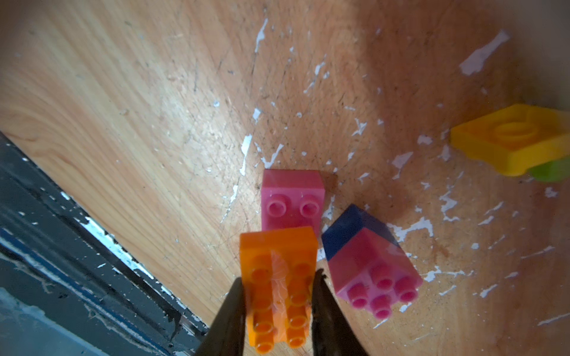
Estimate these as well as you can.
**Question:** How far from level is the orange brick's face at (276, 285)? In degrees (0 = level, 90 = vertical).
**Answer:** 10°

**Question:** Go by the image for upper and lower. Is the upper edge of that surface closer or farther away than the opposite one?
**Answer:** Closer

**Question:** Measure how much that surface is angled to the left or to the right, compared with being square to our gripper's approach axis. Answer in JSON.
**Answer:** {"direction": "right", "degrees": 4}

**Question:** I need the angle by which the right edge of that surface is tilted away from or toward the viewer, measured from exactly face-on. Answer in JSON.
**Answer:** {"direction": "away", "degrees": 4}

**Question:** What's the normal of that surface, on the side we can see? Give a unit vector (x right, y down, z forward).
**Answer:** (0.09, 0.33, -0.94)

